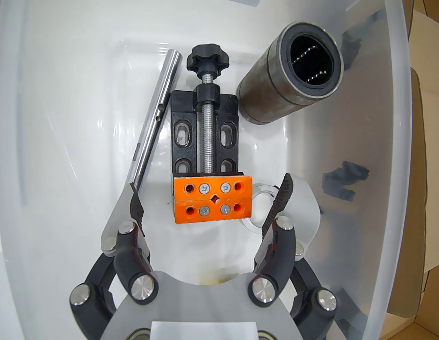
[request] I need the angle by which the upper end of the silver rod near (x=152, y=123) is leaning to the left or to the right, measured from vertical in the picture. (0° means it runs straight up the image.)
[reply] 18 degrees right
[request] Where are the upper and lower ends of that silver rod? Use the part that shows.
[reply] (x=176, y=50) and (x=131, y=190)
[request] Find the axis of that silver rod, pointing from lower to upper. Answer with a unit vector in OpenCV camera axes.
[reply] [0.32, -0.95, 0.01]
